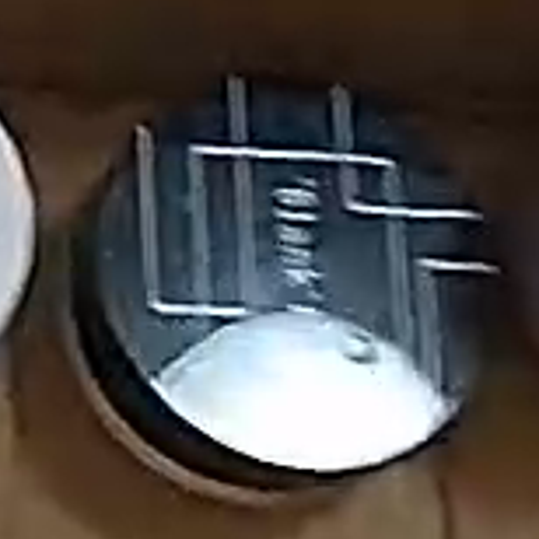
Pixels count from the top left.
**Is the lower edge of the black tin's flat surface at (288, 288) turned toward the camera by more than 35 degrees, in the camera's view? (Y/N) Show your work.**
Normal (right, down, forward): x=0.23, y=-0.35, z=-0.91
Result: N

